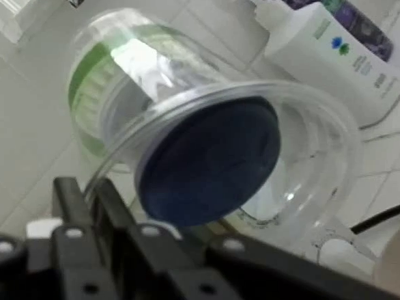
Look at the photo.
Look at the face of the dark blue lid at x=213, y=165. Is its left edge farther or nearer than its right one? Nearer.
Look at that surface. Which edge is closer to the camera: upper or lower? Upper.
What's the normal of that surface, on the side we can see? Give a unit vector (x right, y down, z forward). x=0.46, y=0.47, z=-0.75
